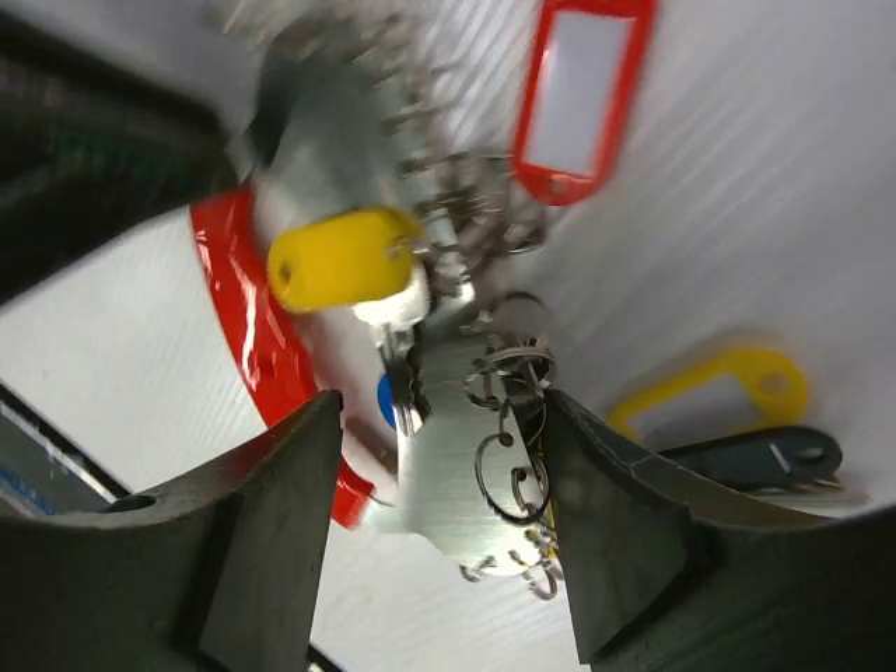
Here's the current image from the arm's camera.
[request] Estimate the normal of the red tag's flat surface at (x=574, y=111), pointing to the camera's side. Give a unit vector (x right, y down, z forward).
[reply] [-0.36, 0.45, -0.81]
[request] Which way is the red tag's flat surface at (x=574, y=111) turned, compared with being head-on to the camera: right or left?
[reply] Left.
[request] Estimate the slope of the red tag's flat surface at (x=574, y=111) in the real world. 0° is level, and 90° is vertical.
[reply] 0°.
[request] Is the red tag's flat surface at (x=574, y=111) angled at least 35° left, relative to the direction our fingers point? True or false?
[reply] False.
